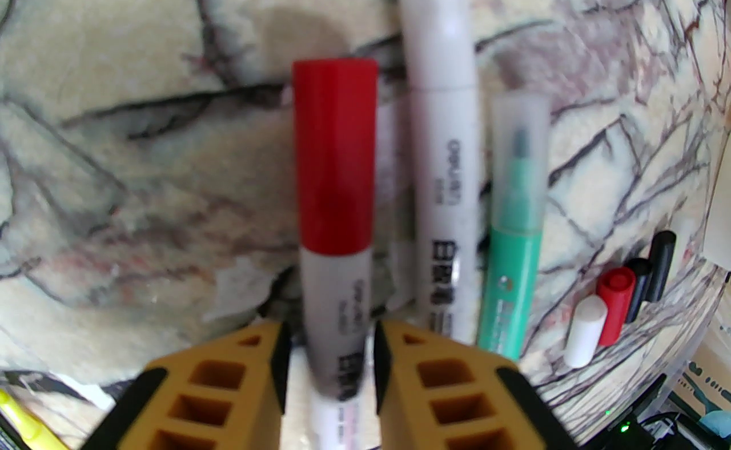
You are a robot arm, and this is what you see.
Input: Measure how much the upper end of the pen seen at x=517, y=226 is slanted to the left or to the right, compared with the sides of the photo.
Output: 5° to the right.
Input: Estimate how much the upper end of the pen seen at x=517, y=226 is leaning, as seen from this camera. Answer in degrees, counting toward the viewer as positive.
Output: 25
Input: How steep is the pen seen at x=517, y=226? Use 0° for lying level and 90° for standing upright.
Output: 3°.
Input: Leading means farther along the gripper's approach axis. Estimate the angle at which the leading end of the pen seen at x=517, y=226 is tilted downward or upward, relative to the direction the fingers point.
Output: 72° upward.
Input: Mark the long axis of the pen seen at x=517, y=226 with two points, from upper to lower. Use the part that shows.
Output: x=520, y=91 and x=497, y=358
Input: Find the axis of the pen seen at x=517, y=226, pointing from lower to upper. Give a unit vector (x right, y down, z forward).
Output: (-0.06, -0.93, -0.37)
